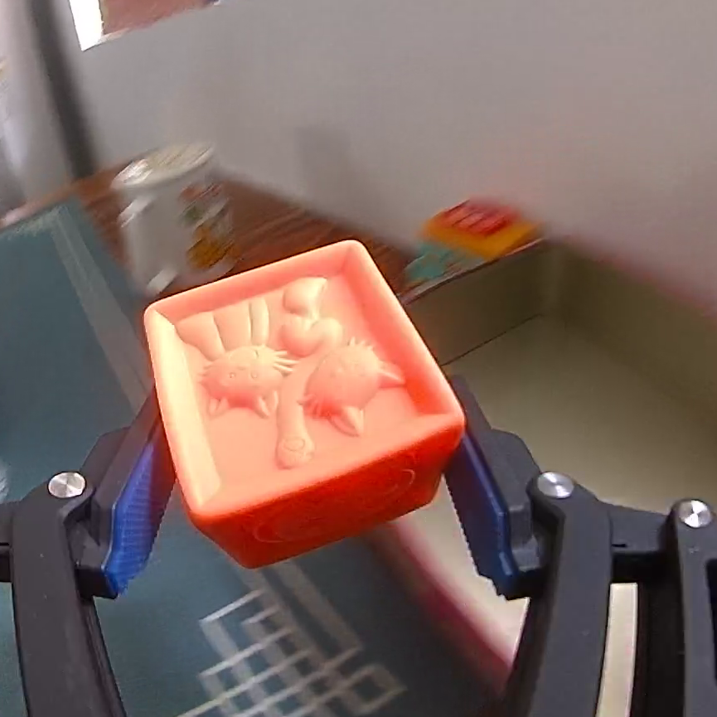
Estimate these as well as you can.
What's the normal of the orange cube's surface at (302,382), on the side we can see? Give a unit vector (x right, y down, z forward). (0.01, -0.52, -0.85)
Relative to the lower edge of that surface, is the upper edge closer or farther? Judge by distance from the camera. Farther
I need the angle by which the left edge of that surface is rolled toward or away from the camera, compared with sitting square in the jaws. Away by 4°
